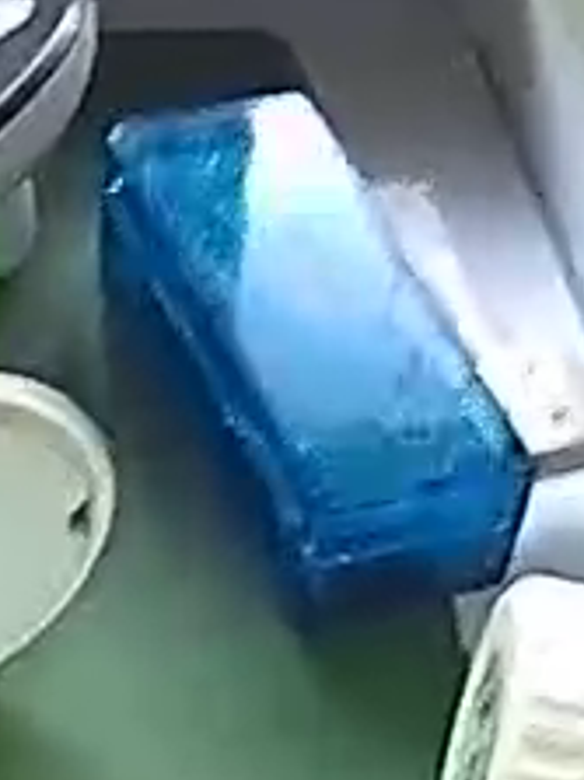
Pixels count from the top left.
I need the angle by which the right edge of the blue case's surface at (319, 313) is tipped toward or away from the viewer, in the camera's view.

Away from the viewer by 7°.

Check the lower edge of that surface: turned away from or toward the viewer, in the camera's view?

Toward the viewer.

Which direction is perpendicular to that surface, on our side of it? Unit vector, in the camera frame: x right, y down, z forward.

[0.08, -0.68, -0.73]

